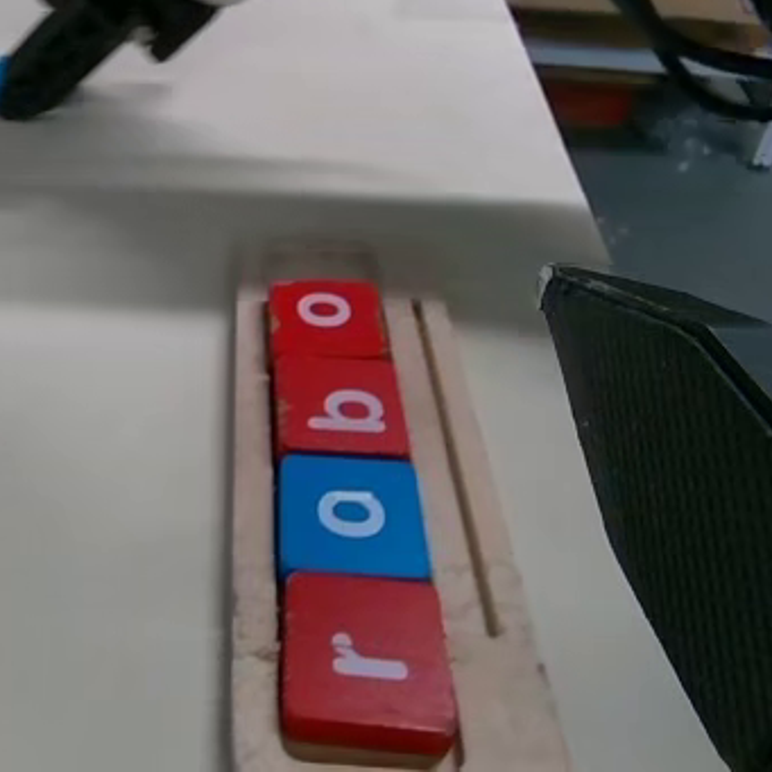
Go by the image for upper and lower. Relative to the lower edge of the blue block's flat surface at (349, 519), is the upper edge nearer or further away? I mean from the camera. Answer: further away
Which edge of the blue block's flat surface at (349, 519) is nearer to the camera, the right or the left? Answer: left
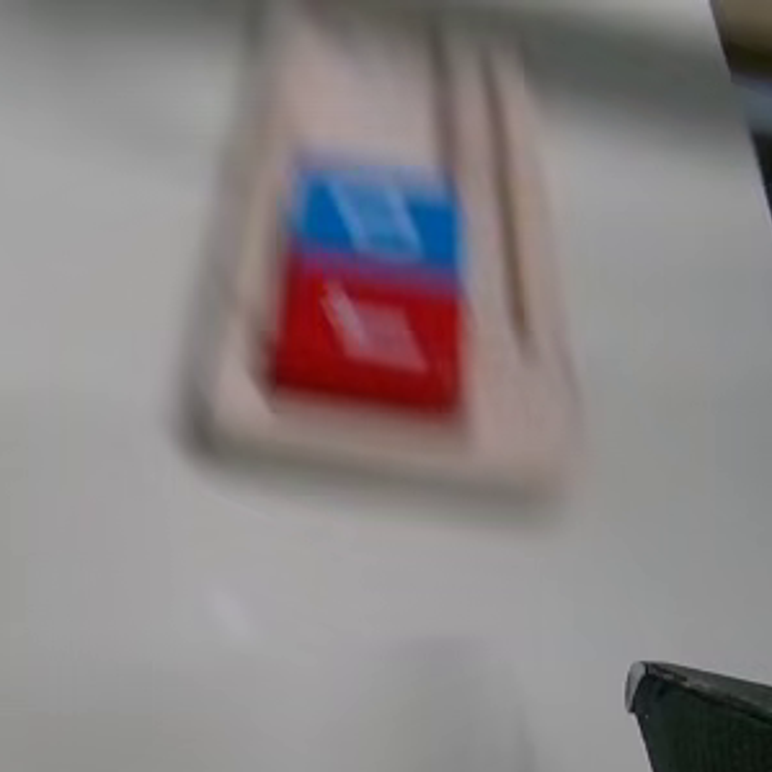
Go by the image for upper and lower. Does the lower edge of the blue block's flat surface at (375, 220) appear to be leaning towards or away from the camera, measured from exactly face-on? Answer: towards
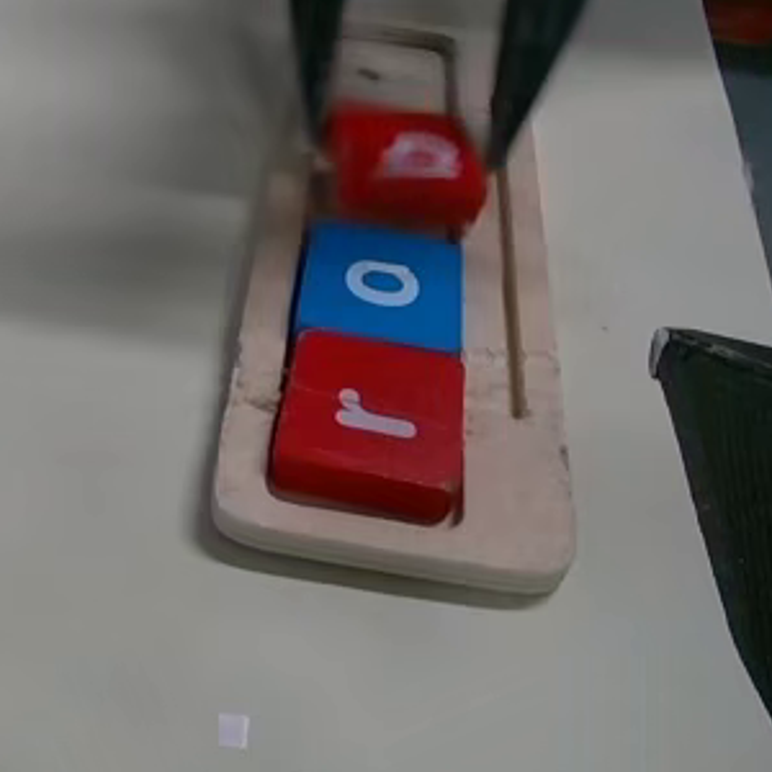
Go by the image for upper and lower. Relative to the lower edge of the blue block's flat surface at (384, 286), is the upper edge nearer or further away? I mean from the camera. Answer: further away
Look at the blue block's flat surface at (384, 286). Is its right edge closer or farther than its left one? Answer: farther
